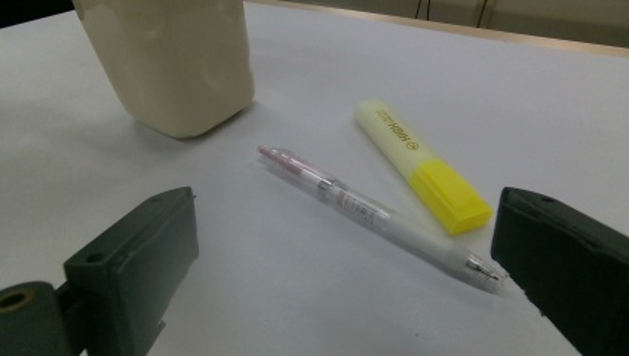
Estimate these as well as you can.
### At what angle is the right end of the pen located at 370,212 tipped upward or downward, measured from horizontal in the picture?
Downward by 31°.

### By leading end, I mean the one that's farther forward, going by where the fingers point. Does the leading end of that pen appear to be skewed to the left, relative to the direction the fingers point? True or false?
True.

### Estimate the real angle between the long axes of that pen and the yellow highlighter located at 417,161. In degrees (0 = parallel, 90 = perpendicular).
31°.

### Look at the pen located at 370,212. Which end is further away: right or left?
The left end.

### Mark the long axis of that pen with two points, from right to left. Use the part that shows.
499,289 and 259,146

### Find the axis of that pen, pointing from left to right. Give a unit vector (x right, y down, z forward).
[0.76, 0.45, -0.47]

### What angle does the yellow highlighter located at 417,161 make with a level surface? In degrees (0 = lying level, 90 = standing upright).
0°.

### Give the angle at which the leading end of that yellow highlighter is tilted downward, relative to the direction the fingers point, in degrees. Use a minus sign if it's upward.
-24

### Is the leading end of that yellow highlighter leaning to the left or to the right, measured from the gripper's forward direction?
To the left.

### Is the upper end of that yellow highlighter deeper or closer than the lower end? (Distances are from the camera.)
Deeper.

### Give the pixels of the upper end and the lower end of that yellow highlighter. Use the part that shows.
360,100 and 478,228

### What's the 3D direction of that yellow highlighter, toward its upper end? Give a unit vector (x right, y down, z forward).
[-0.33, -0.63, 0.70]

